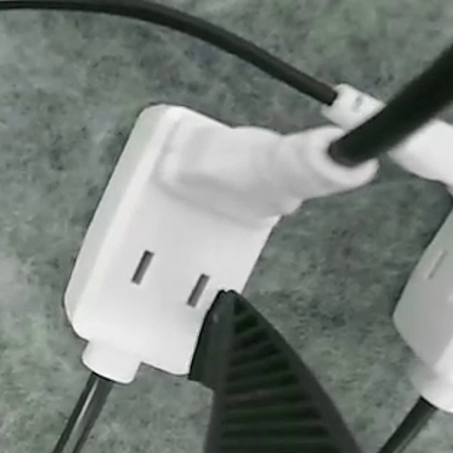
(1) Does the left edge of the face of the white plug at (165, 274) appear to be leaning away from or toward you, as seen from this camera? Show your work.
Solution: Normal (right, down, forward): (0.28, 0.26, -0.92)
Result: Toward.
